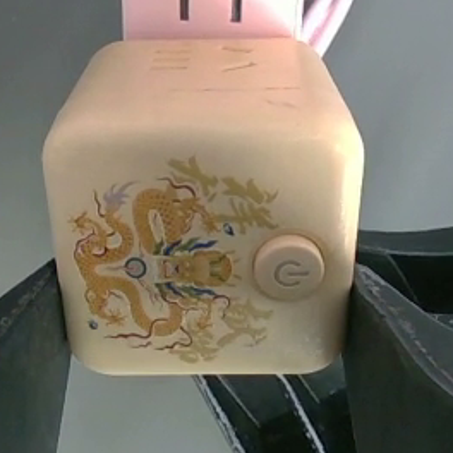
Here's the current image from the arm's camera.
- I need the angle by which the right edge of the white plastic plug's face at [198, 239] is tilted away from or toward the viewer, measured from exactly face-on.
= away from the viewer by 1 deg
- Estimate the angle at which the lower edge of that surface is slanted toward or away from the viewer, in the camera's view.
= away from the viewer by 28 deg
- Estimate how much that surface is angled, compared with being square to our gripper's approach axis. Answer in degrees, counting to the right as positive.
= 2
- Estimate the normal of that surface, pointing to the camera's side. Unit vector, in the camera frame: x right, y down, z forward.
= [0.05, 0.45, -0.89]
